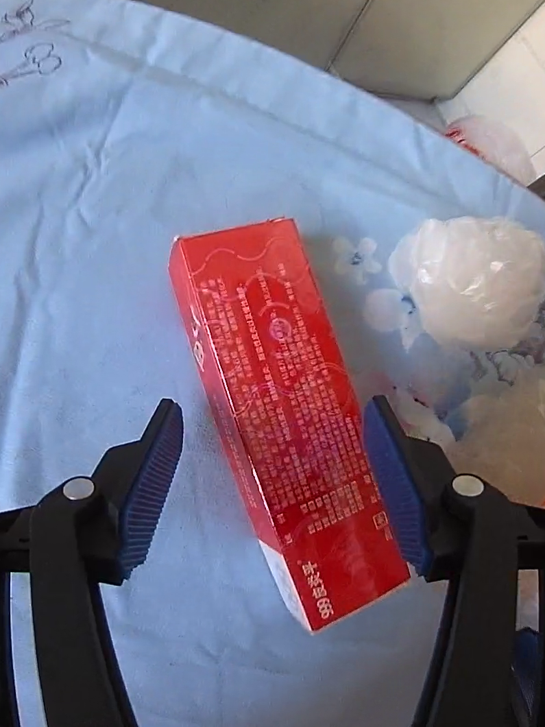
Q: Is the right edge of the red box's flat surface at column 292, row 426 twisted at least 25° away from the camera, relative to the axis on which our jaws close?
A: No.
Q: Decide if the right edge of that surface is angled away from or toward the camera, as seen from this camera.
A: Away.
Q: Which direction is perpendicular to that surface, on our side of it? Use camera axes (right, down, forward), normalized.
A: [0.28, -0.12, -0.95]
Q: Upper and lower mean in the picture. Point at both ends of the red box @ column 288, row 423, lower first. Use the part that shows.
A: column 352, row 619 and column 228, row 223
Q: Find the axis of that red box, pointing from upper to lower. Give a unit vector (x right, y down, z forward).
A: [0.29, 0.96, -0.03]
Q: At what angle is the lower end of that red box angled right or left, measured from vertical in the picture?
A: Right by 17°.
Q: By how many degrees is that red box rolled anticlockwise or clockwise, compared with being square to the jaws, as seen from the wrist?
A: Anticlockwise by 19°.
